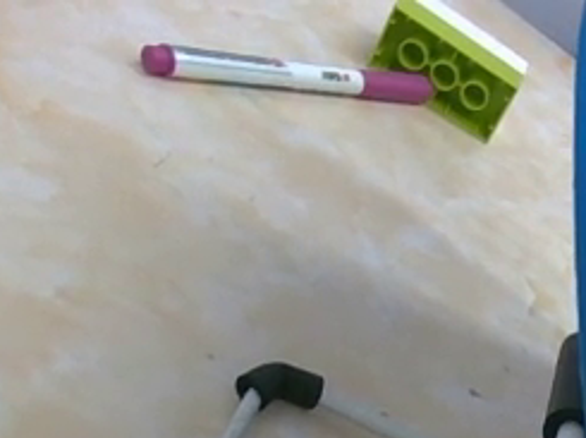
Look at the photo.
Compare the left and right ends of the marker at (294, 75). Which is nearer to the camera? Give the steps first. Ends: left (143, 59); right (434, 91)
Axis, right to left (right, down, forward): [-0.78, 0.05, -0.63]
Result: the left end
